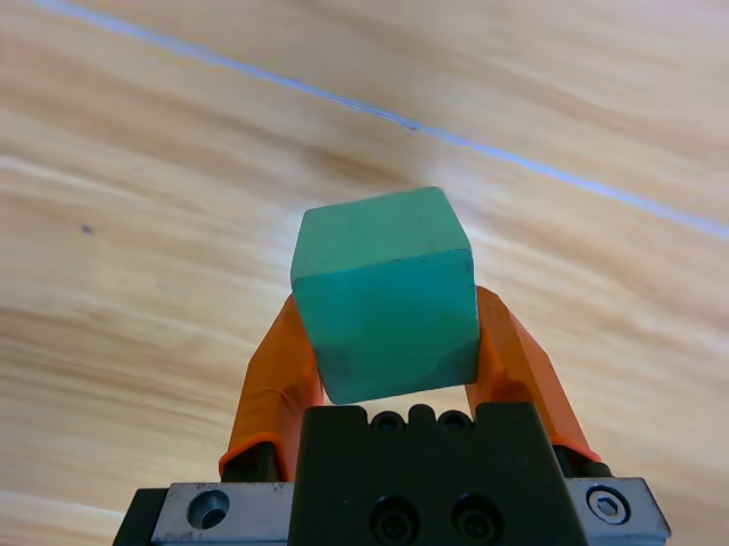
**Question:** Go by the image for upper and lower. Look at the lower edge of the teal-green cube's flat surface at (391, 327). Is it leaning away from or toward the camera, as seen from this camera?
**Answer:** away from the camera

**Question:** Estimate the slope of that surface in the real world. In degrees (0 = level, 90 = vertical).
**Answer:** 4 degrees

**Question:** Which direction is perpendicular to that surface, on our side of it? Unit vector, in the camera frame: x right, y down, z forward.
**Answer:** [0.02, 0.49, -0.87]

